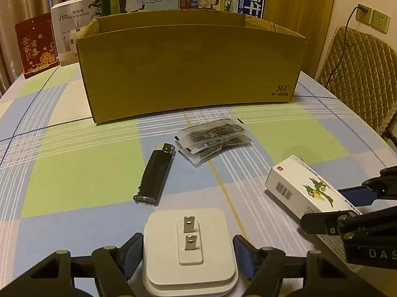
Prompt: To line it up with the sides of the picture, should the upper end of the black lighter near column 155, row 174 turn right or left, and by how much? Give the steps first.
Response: Ends: upper column 166, row 142; lower column 145, row 205
Result: Turn it left by 18 degrees

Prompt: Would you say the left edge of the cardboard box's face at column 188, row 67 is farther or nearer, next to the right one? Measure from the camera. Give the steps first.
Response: Normal (right, down, forward): (0.30, 0.66, -0.69)
Result: Nearer

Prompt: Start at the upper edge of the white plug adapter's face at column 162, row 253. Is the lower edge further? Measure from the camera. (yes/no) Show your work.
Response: Normal (right, down, forward): (0.03, -0.78, -0.63)
Result: No

